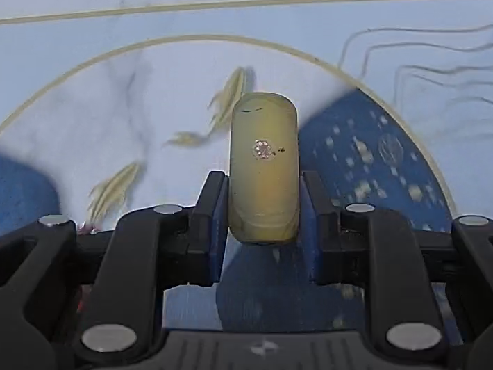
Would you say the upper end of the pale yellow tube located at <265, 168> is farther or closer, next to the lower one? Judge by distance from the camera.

Farther

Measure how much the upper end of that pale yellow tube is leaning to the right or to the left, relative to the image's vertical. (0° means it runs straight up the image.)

To the right by 3 degrees

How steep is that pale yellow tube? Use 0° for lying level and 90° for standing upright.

5 degrees

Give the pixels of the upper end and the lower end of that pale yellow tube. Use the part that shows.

<269, 92> and <262, 243>

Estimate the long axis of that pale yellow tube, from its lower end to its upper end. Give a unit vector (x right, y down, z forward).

x=0.06, y=-0.92, z=0.40

